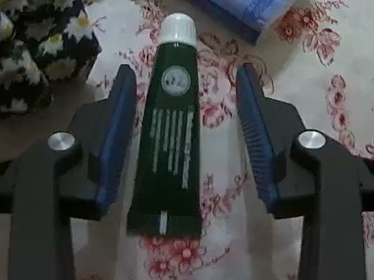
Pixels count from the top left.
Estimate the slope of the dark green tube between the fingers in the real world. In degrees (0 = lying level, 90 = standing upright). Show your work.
Ends: upper (178, 13); lower (164, 238)
Axis, lower to upper (right, down, forward): [0.04, -0.94, 0.33]
Up: [0.11, -0.25, -0.96]
Result: 4°
